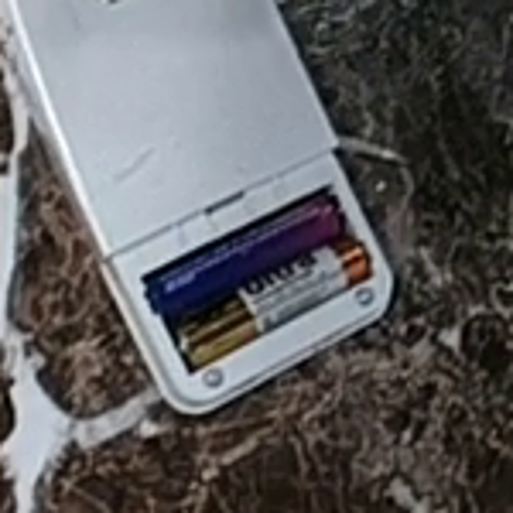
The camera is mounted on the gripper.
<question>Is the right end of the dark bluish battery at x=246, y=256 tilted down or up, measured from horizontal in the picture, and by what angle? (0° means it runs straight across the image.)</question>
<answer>Up by 27 deg</answer>
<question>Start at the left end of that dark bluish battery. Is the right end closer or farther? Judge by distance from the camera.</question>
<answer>Farther</answer>
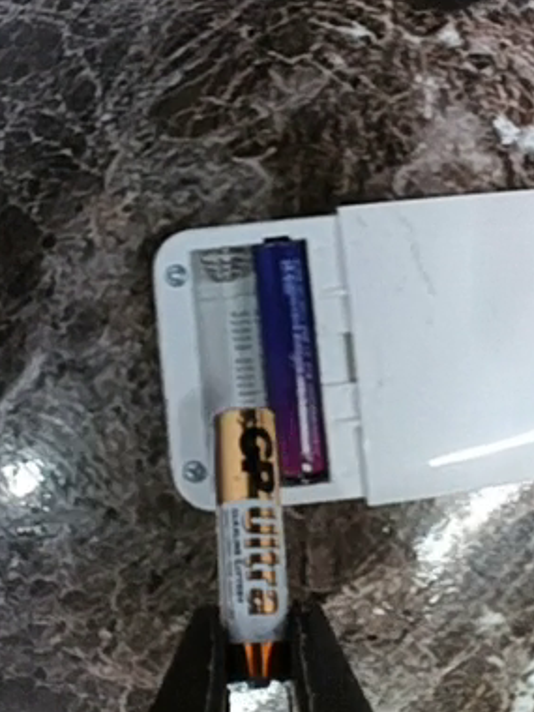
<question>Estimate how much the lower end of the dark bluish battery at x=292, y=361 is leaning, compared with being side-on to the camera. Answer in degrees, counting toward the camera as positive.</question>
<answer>-2</answer>
